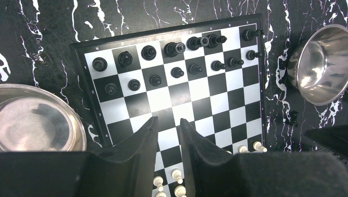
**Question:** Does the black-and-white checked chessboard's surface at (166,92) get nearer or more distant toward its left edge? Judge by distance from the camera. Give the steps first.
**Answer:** Normal (right, down, forward): x=0.30, y=0.20, z=-0.93
Result: Nearer.

